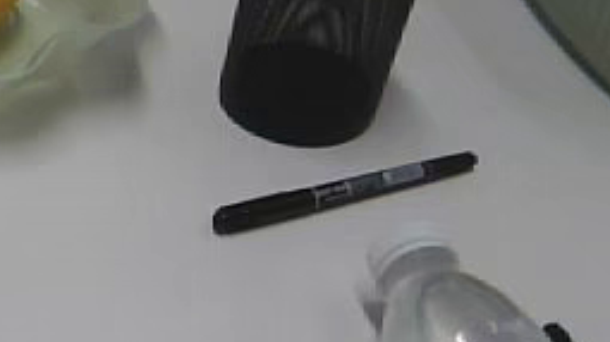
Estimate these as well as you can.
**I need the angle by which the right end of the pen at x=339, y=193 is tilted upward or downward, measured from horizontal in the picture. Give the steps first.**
Ends: right x=475, y=159; left x=212, y=224
Result: up by 14°

